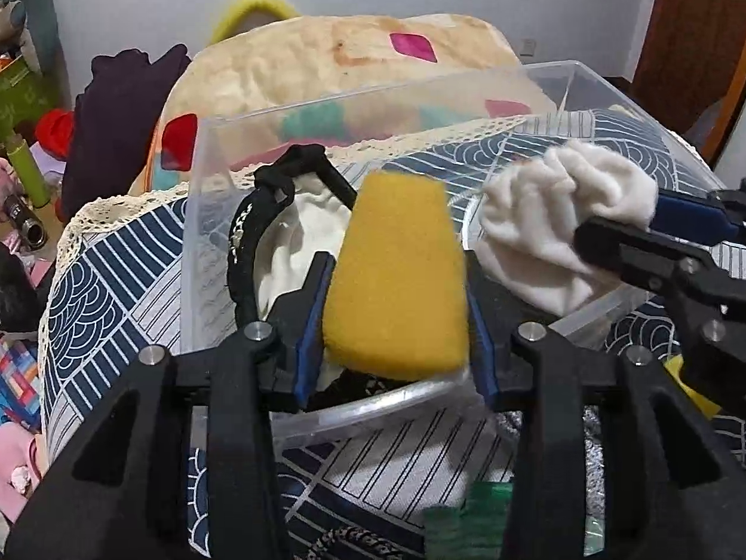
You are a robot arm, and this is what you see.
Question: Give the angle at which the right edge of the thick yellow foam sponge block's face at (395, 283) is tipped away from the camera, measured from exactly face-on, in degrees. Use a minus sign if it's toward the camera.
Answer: 6

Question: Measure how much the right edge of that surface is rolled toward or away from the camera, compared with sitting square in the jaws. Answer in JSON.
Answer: {"direction": "away", "degrees": 5}

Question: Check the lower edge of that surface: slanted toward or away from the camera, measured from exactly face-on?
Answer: Toward

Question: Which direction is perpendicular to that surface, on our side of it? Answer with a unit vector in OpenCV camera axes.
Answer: (0.05, -0.45, -0.89)

